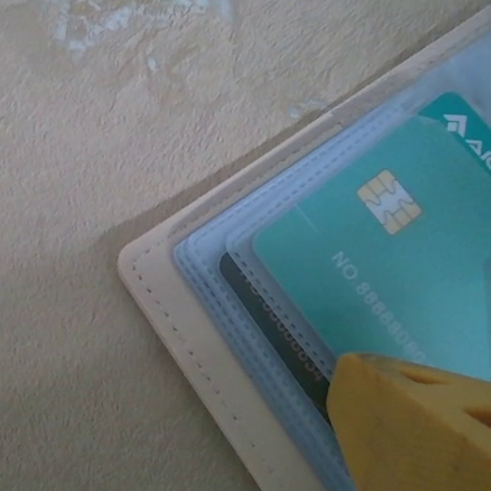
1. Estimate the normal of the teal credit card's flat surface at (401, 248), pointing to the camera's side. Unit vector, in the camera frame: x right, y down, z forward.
(0.27, -0.04, -0.96)
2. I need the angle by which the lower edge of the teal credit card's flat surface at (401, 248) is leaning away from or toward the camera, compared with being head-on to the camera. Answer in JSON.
{"direction": "toward", "degrees": 3}
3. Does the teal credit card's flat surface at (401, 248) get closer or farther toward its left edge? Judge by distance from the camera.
closer
